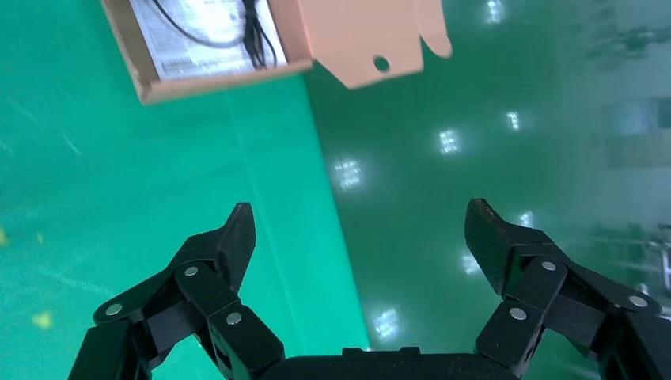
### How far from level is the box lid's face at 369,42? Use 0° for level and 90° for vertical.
7°

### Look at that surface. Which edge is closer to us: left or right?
left

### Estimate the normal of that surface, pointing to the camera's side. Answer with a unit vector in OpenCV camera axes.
x=0.51, y=0.04, z=-0.86

